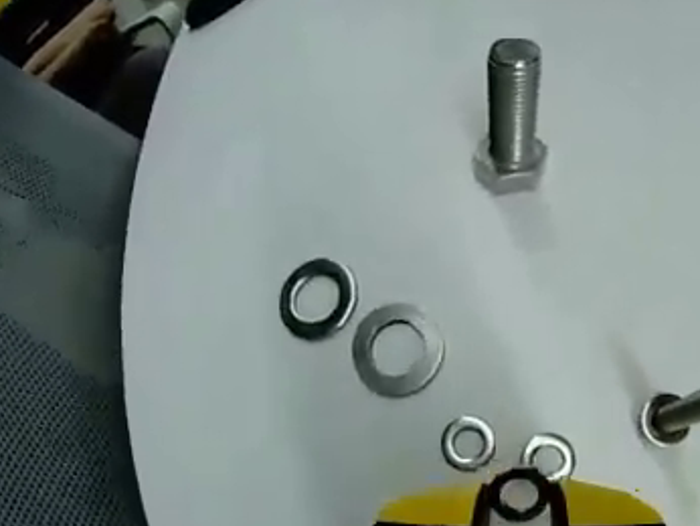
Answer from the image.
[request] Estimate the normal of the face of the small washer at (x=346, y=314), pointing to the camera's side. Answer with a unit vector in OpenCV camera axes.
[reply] x=-0.32, y=-0.47, z=-0.82
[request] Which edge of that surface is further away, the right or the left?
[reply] The left edge
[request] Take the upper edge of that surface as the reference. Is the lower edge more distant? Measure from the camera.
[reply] No
